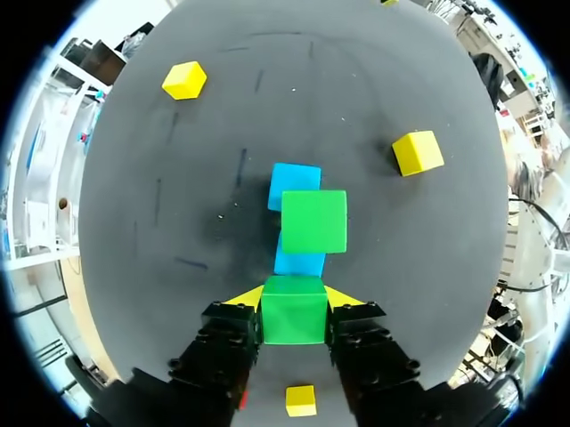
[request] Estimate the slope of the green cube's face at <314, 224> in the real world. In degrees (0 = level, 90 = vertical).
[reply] 1°
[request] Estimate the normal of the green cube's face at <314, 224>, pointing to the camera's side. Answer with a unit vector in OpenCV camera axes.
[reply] x=-0.04, y=-0.03, z=-1.00
